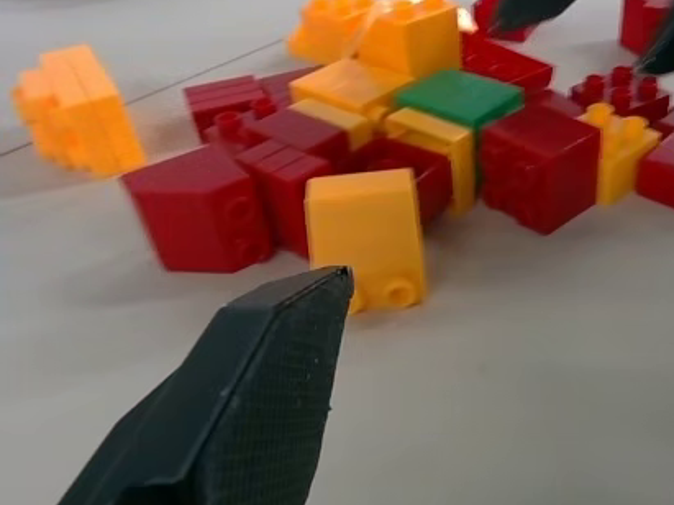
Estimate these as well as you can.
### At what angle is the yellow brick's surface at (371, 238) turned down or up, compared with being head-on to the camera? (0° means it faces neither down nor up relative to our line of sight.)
down by 22°

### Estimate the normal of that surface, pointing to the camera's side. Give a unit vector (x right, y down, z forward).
(-0.03, 0.39, -0.92)

